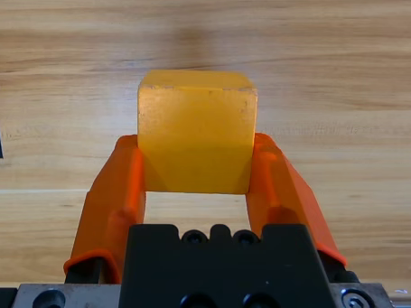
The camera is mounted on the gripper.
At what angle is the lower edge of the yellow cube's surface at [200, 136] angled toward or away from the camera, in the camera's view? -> 20° away from the camera.
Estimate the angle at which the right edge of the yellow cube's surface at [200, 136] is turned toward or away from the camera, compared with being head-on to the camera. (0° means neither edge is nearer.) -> 0°.
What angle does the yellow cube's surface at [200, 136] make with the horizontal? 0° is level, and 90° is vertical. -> 3°.
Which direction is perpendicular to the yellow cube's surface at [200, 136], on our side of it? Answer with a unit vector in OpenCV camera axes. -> x=0.02, y=0.39, z=-0.92
